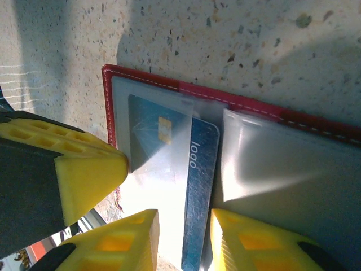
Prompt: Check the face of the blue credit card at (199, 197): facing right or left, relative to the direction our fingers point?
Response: left

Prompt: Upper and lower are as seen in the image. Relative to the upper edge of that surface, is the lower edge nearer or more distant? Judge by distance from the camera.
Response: more distant

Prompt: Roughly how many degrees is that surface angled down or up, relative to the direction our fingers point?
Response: 7 deg up

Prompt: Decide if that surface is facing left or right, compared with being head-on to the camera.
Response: left

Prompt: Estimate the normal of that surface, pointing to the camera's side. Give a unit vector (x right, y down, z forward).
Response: x=-0.67, y=0.25, z=-0.69

